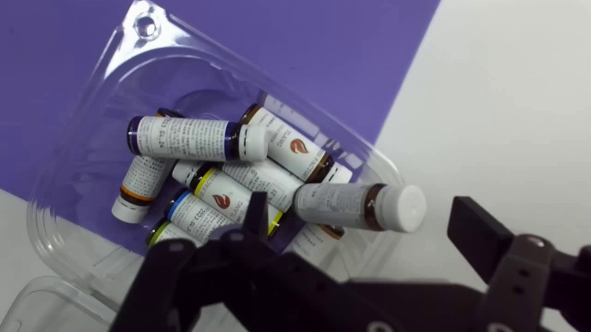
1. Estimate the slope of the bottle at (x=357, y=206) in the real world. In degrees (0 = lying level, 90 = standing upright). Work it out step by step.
Ends: right (x=425, y=212); left (x=293, y=201)
Axis, left to right (right, down, forward): (0.68, -0.02, -0.73)
Up: (-0.06, 0.12, -0.99)
Result: 43 degrees
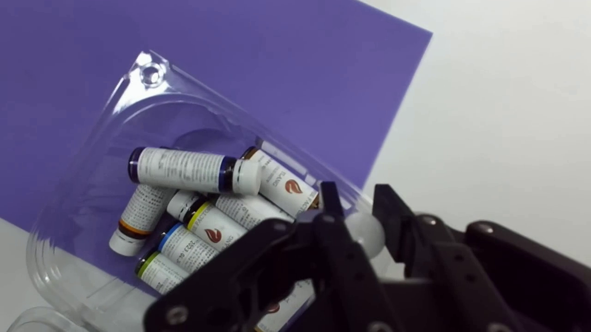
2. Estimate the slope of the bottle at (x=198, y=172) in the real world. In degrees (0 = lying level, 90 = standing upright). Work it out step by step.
Ends: right (x=261, y=178); left (x=128, y=165)
Axis, left to right (right, down, forward): (0.99, 0.10, -0.05)
Up: (-0.06, 0.03, -1.00)
Result: 1 degree
